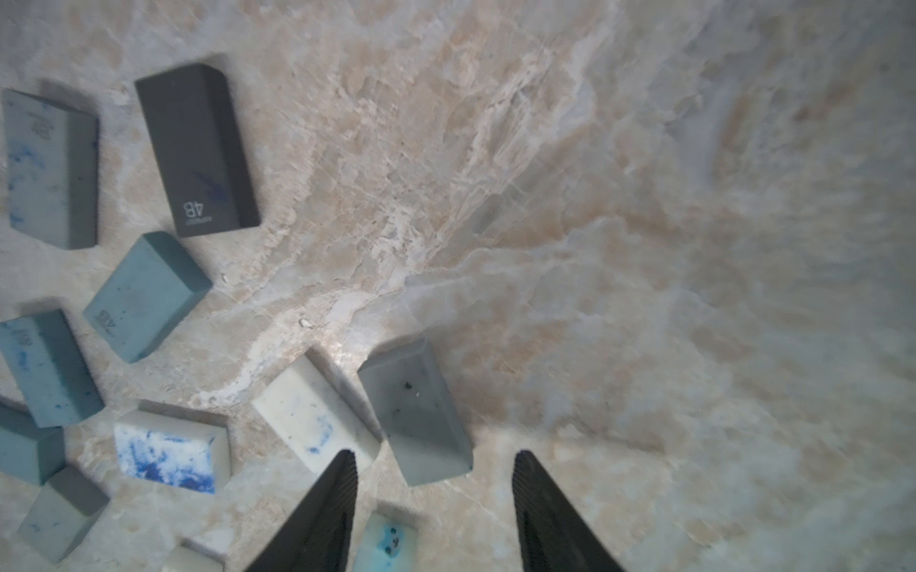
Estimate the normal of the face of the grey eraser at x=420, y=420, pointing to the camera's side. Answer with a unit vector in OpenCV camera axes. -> x=-0.11, y=0.23, z=-0.97
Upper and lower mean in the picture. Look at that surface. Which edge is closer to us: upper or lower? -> Upper.
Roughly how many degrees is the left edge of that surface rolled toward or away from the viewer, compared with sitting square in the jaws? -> 10° away.
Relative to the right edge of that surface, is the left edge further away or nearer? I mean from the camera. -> Further away.
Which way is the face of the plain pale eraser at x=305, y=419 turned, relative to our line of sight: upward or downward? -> Down.
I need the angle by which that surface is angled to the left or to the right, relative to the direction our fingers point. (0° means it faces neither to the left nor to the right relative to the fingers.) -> 7° left.
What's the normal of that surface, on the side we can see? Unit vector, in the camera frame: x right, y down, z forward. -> x=-0.07, y=0.23, z=-0.97
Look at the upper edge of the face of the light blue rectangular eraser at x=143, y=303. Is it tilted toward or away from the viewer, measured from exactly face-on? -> Toward.
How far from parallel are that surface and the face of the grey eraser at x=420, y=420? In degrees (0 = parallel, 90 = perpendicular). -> 4°.
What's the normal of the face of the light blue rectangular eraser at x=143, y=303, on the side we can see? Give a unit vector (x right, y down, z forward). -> x=-0.07, y=0.26, z=-0.96
